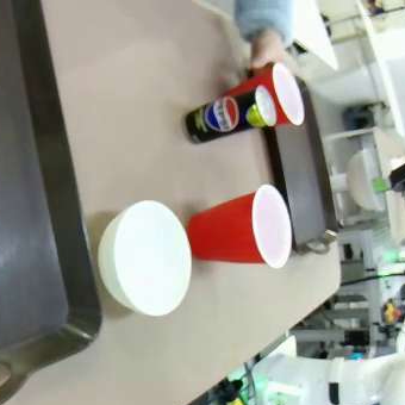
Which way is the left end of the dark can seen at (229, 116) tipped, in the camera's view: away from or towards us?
away from us
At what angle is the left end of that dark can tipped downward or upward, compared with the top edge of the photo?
15 degrees downward
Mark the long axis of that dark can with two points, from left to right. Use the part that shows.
(185, 129) and (274, 104)
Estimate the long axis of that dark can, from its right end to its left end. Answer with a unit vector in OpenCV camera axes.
(-0.84, 0.15, 0.53)
